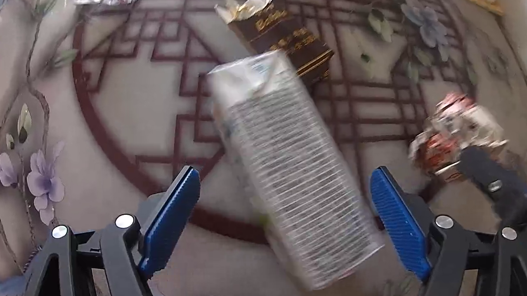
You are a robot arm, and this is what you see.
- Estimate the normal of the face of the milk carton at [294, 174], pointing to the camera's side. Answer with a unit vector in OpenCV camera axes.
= (0.17, -0.25, -0.95)
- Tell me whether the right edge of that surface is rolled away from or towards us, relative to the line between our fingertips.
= Away from us
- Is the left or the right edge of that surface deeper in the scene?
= The right edge
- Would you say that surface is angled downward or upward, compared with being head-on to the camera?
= Upward
